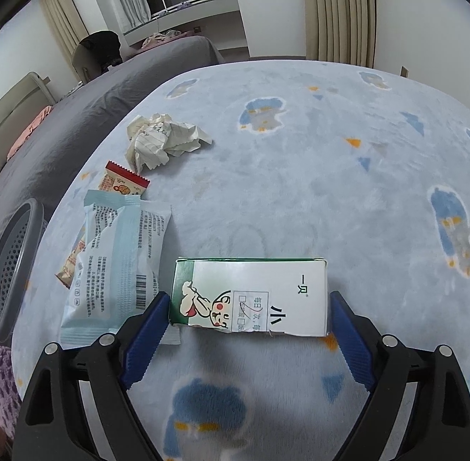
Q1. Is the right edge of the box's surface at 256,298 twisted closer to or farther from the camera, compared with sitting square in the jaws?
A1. Closer

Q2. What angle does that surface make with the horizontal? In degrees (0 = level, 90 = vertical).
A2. 5°

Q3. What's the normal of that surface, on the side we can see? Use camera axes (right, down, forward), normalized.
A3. [-0.21, -0.42, -0.88]

